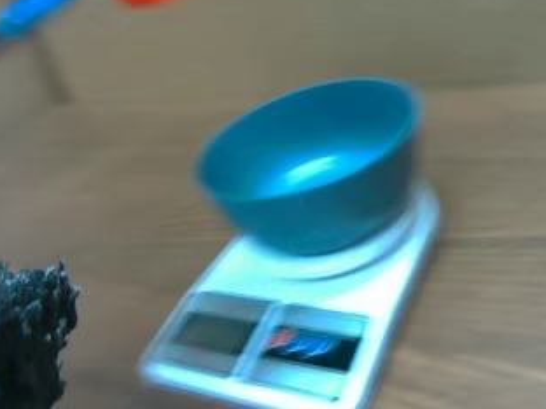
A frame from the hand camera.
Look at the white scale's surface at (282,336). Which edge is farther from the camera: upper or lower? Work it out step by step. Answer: Normal (right, down, forward): (-0.36, -0.74, -0.57)
Result: Upper.
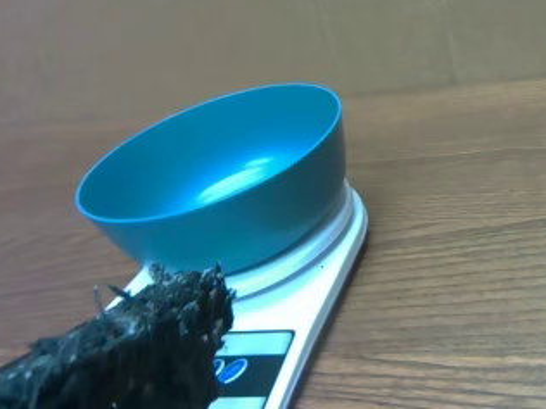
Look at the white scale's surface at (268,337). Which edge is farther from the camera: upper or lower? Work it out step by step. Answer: Normal (right, down, forward): (-0.35, -0.75, -0.56)
Result: Upper.
